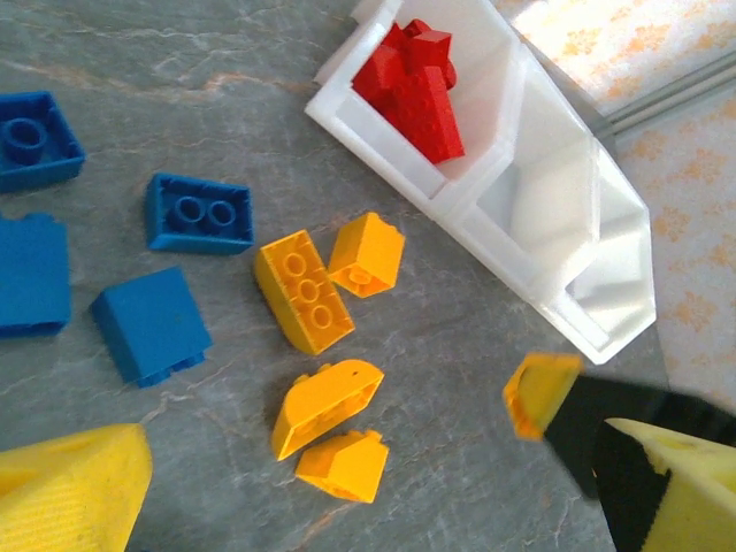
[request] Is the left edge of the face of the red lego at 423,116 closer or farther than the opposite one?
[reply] farther
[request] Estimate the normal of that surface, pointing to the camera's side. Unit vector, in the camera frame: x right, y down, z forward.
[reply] x=-0.60, y=0.28, z=-0.75
